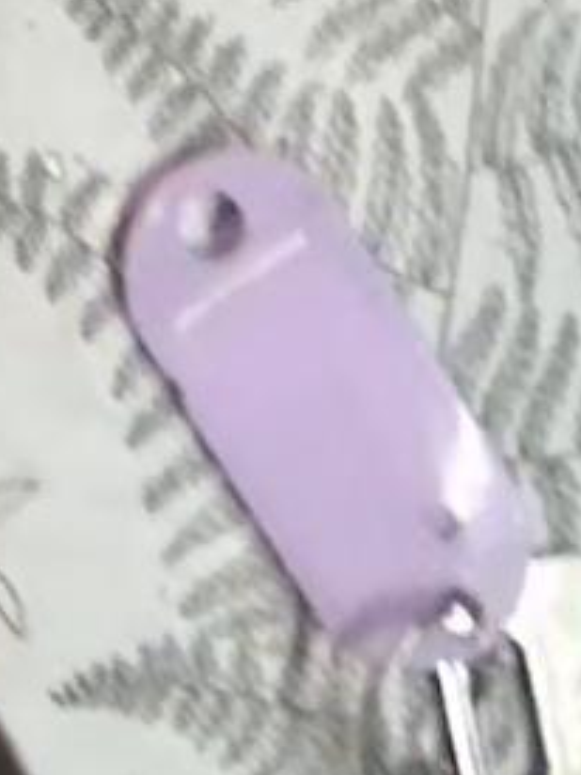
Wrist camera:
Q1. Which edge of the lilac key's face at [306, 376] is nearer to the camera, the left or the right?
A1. left

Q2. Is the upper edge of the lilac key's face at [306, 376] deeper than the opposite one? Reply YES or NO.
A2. NO

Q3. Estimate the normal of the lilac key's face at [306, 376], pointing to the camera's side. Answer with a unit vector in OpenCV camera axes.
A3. x=0.23, y=0.18, z=-0.96

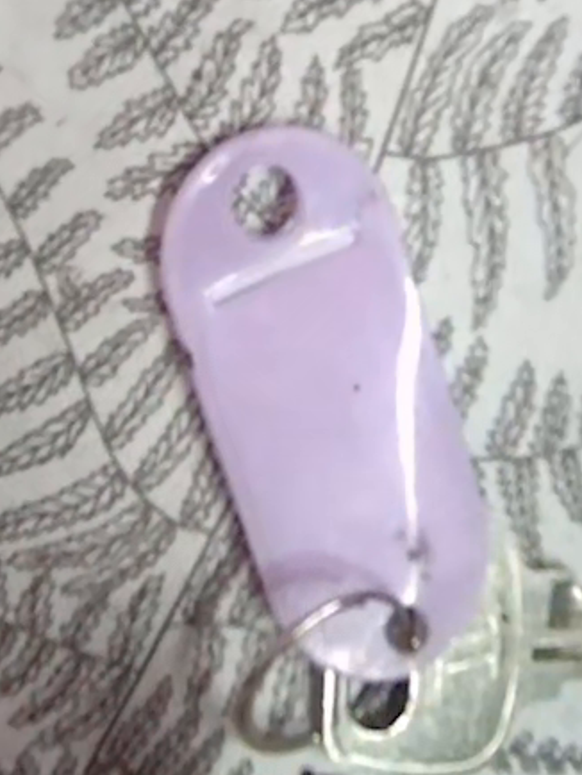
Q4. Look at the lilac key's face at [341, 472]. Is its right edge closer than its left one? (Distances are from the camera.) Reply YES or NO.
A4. NO

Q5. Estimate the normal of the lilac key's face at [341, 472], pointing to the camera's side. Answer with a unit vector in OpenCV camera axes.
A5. x=0.35, y=0.28, z=-0.90

